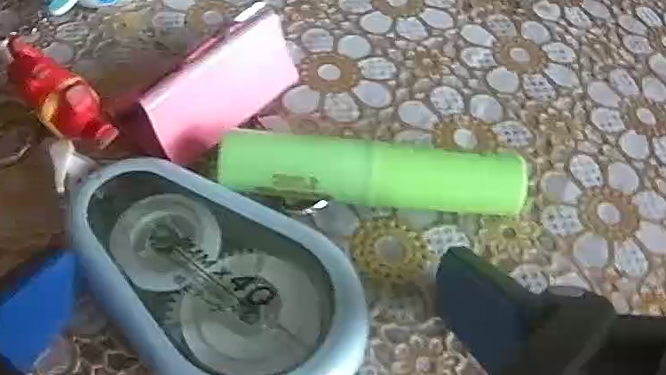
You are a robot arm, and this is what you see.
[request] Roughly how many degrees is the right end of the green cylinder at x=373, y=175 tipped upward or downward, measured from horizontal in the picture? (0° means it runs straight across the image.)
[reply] Down by 6°
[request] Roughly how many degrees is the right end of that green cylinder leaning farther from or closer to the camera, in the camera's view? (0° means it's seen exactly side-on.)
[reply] Farther by 8°
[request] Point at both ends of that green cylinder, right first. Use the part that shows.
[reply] x=527, y=191 and x=217, y=156
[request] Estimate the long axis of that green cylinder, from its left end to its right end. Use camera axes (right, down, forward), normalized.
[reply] [0.99, 0.12, 0.07]
